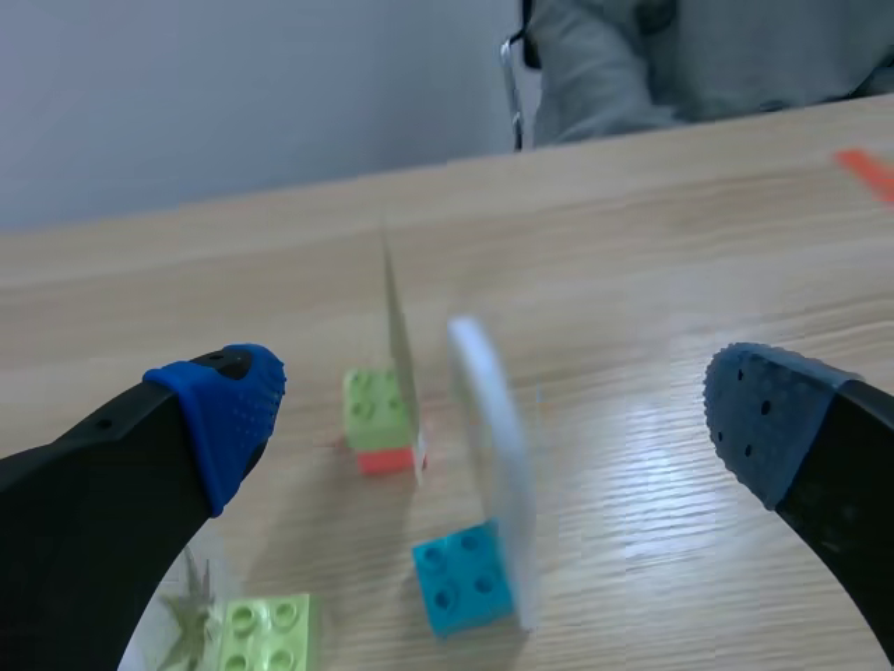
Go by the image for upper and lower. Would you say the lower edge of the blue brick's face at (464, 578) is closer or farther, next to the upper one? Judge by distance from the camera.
Closer

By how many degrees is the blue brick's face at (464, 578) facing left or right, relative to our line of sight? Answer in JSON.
{"direction": "left", "degrees": 6}

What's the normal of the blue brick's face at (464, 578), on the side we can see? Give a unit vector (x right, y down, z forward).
(-0.13, -0.57, -0.81)

